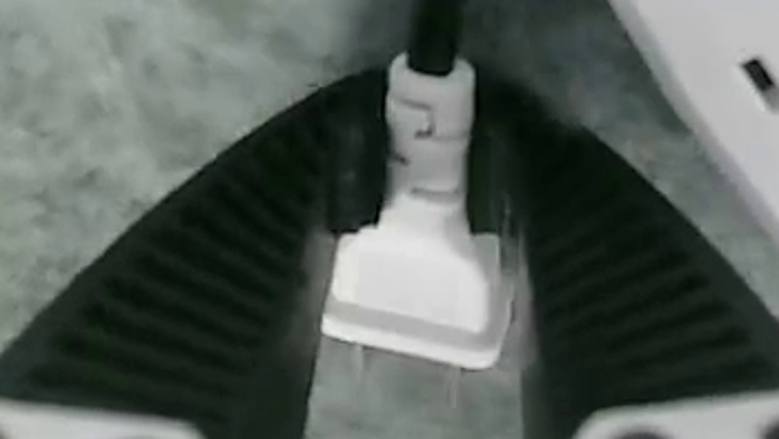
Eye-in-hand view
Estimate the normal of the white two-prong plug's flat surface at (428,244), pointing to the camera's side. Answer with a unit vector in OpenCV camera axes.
[-0.16, 0.62, -0.76]

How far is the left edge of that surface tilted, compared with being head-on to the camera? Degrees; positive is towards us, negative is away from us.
-10

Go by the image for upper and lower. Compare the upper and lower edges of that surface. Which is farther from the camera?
lower

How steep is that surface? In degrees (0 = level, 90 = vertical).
7 degrees

